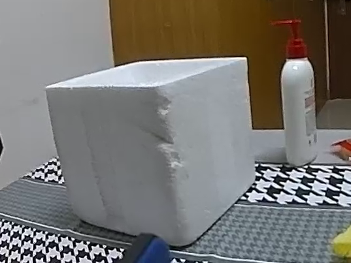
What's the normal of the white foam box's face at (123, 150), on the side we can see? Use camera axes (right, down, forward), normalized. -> (-0.56, 0.30, -0.77)
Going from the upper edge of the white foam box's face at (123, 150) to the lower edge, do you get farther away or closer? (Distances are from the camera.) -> farther away
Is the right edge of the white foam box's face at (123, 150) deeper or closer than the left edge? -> closer
